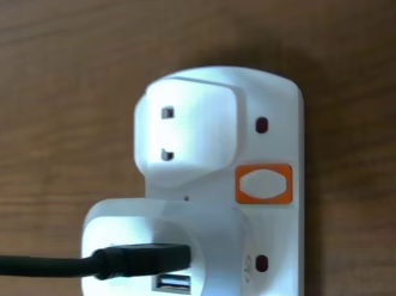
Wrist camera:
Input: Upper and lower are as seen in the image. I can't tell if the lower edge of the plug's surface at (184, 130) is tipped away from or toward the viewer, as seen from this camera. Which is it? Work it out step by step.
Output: Normal (right, down, forward): (-0.39, -0.20, -0.90)
Result: Toward
